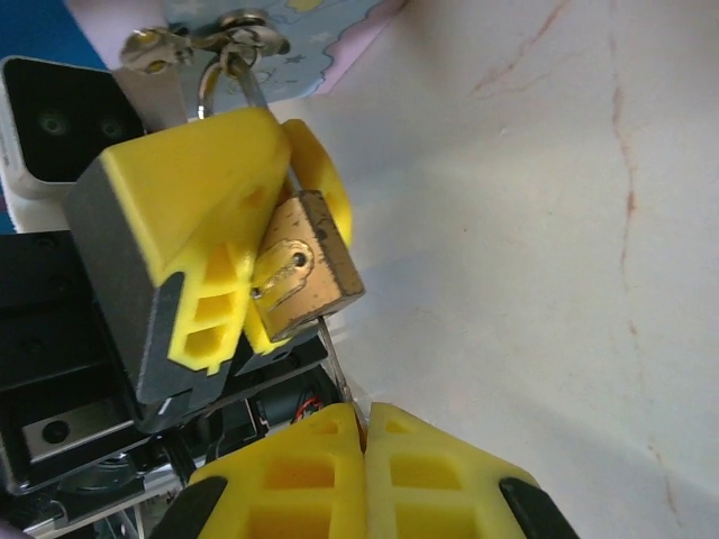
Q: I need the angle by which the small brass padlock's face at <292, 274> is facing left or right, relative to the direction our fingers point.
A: left by 35 degrees
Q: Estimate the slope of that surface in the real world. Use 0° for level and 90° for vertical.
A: 38 degrees
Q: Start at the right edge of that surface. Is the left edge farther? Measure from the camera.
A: yes
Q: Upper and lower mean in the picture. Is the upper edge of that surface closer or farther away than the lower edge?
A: closer
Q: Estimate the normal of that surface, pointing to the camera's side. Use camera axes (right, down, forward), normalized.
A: (-0.56, 0.16, -0.81)
